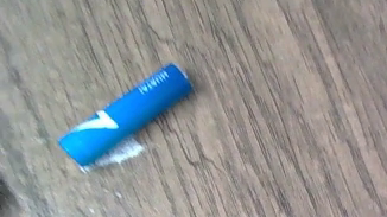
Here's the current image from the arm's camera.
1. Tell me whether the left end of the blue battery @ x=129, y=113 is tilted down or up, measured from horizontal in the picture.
Down
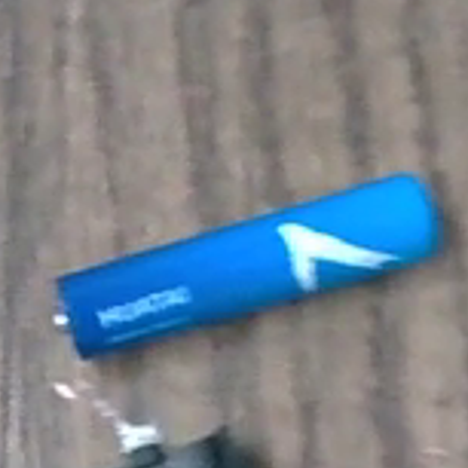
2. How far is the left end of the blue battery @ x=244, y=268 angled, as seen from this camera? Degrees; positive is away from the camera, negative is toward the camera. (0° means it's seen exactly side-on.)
-8
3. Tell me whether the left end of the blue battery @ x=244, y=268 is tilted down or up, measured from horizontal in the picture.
Down
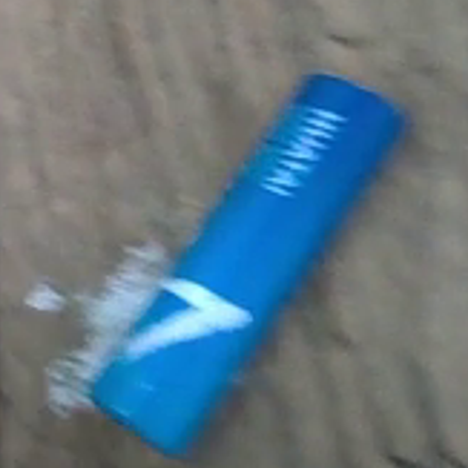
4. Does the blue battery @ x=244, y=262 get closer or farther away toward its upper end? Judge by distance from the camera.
Farther away
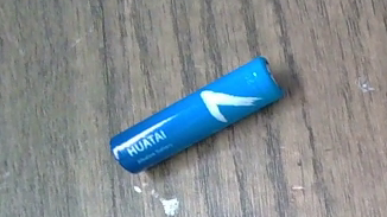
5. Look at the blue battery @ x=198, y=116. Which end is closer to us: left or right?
Right
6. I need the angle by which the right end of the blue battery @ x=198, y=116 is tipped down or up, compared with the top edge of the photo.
Up by 28 degrees
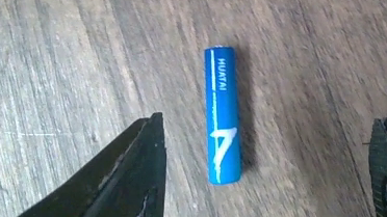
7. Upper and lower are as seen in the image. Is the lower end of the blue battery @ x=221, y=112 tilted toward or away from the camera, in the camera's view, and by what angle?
Away by 2 degrees
